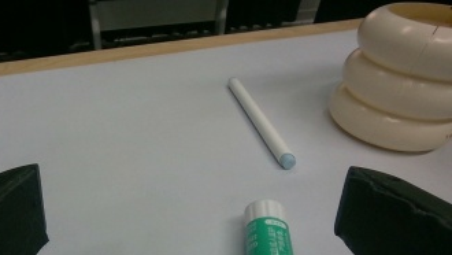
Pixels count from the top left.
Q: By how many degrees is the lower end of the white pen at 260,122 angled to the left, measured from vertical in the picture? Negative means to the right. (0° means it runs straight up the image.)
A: -34
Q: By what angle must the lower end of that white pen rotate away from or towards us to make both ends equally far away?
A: Turn it away from us by 50 degrees
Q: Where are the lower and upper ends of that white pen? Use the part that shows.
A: 291,167 and 230,78
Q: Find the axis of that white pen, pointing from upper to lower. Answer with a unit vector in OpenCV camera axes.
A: [0.29, 0.56, -0.77]
